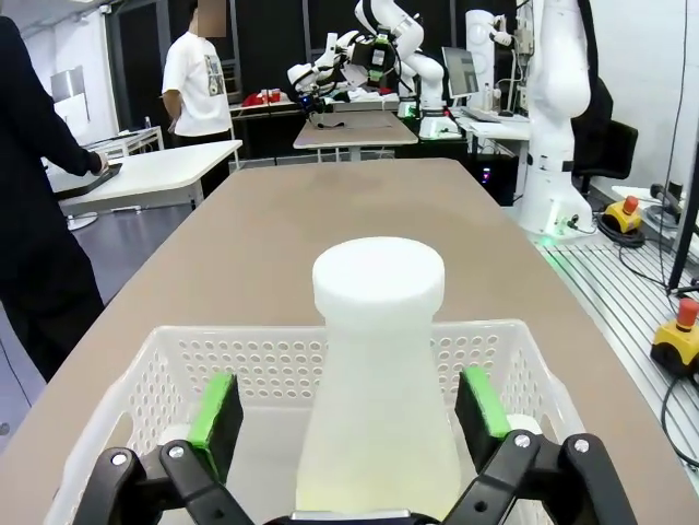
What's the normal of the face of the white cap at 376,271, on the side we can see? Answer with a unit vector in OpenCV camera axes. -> [-0.05, -0.86, -0.51]
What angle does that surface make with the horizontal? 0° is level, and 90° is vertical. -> 3°
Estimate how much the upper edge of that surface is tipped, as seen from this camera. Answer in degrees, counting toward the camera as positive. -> -58
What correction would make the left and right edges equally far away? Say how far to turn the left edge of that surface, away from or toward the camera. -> Turn it 1° toward the camera
